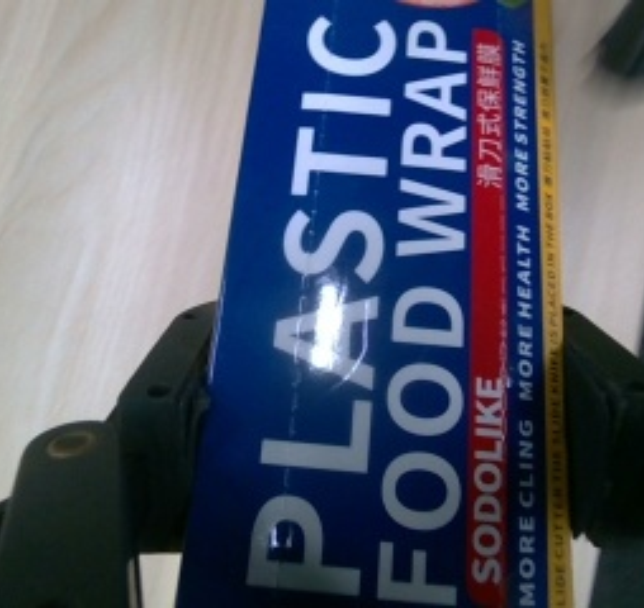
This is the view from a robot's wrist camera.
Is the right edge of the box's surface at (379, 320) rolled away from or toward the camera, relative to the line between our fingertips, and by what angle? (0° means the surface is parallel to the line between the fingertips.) 0 degrees
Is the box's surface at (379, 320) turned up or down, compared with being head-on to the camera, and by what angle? up by 15 degrees
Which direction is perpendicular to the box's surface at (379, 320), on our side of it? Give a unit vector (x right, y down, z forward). [0.00, -0.28, -0.96]
